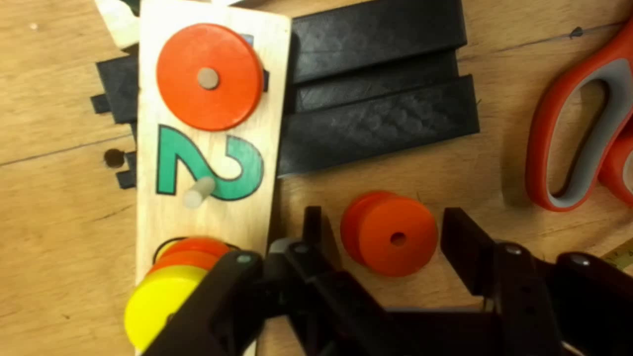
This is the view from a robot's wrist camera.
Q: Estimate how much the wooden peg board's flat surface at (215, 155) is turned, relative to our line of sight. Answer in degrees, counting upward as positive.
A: -10
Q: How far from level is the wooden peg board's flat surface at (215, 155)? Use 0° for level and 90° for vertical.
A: 5 deg
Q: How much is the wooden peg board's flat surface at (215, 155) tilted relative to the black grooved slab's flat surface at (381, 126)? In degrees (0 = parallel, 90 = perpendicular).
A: 6 deg
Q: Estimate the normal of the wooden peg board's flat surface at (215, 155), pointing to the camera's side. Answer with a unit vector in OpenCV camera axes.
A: [0.10, 0.22, -0.97]
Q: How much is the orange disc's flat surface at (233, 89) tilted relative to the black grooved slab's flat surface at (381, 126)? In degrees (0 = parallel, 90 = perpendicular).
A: 5 deg
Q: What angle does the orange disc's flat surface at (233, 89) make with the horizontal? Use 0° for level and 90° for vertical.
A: 5 deg
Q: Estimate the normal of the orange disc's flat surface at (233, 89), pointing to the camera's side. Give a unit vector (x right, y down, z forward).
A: [0.10, 0.21, -0.97]
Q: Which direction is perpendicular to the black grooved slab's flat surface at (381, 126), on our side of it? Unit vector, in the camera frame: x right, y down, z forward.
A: [0.03, 0.16, -0.99]
